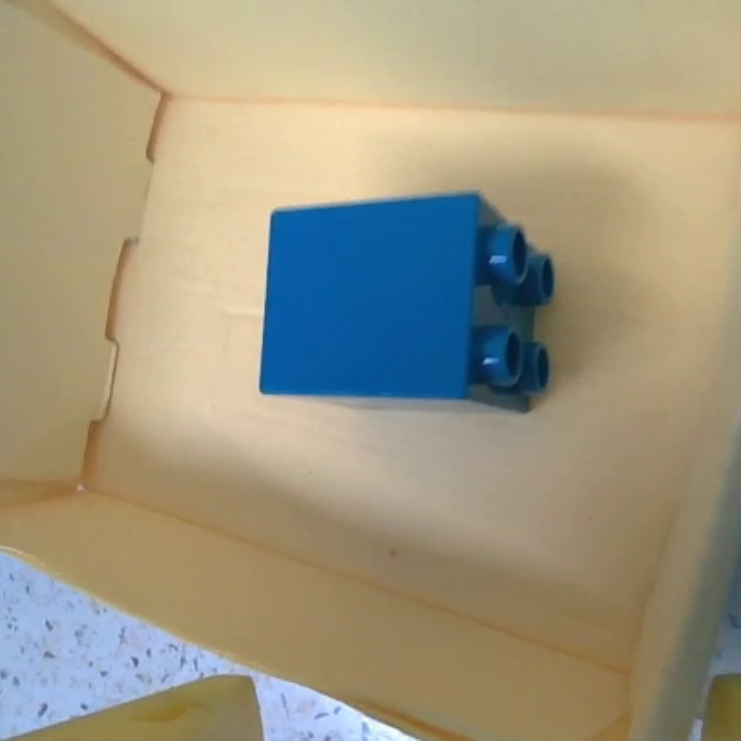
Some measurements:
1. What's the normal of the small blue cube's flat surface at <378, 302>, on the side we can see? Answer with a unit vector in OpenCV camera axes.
[-0.51, -0.14, -0.85]
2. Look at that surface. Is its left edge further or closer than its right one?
further
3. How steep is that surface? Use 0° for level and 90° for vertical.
1°
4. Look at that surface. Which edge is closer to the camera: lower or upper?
lower
